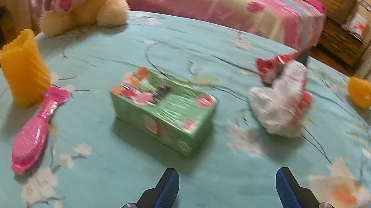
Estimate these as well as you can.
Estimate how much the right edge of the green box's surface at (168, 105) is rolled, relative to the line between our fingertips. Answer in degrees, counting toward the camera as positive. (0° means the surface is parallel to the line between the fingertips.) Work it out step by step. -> Normal (right, down, forward): (0.07, -0.71, -0.70)
Line between the fingertips: (0.98, 0.00, -0.20)
Result: -12
